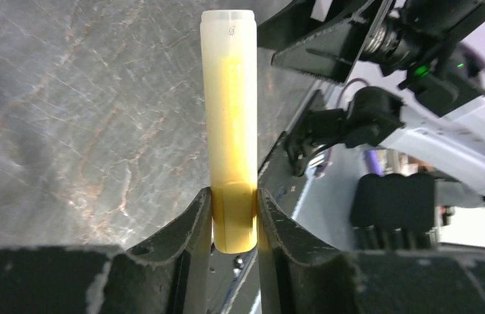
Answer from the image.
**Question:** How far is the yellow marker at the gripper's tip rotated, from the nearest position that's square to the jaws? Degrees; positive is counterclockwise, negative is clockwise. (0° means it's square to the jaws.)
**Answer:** 1

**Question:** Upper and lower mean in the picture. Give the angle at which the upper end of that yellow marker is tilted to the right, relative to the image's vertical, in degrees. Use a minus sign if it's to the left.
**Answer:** -2

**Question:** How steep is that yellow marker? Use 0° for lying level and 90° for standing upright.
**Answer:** 12 degrees

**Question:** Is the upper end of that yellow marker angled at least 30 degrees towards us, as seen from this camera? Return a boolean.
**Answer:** false

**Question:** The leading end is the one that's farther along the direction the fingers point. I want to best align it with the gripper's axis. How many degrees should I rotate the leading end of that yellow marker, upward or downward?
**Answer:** turn it 59 degrees down

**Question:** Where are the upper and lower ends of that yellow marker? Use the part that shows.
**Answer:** (228, 10) and (236, 252)

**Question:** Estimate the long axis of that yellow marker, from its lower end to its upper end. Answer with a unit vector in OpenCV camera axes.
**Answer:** [-0.02, -0.94, -0.33]

